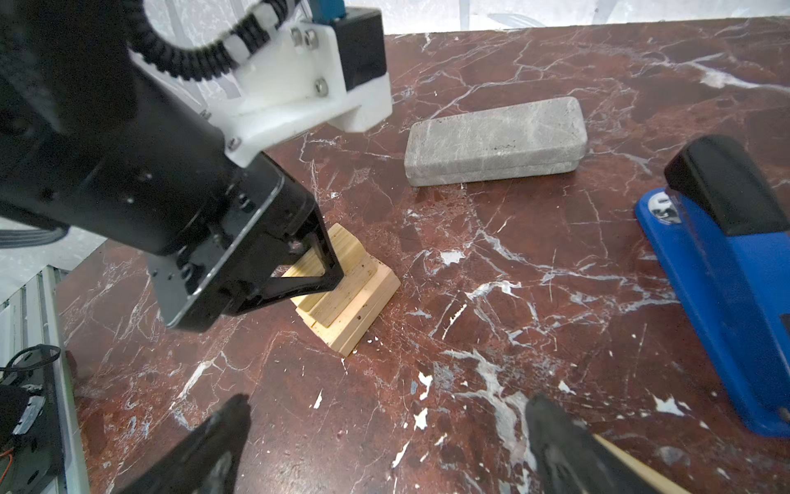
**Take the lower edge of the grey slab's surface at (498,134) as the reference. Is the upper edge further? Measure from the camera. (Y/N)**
Y

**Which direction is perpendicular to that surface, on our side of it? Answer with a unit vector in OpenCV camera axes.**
[-0.29, -0.53, -0.79]

